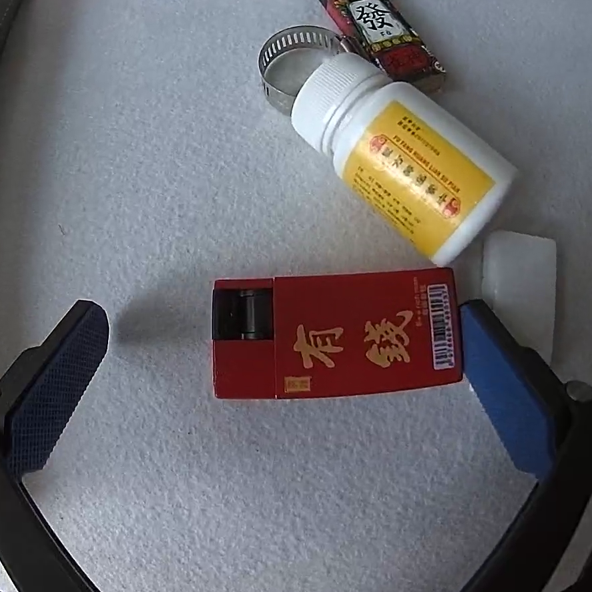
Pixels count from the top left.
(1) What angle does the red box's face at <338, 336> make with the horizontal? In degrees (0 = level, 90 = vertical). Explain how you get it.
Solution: Normal (right, down, forward): x=0.01, y=-0.13, z=-0.99
Up: x=0.00, y=-0.16, z=-0.99
Result: 2 degrees
